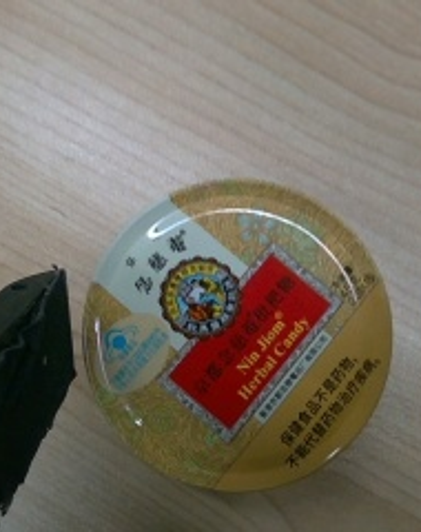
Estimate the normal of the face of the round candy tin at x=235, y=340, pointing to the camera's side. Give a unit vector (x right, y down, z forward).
(0.01, -0.08, -1.00)
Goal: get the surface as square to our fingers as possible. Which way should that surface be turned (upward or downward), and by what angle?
Turn it downward by 23°.
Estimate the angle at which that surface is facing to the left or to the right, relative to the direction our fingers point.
0°.
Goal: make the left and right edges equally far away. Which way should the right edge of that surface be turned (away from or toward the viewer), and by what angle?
Turn it toward the viewer by 3°.
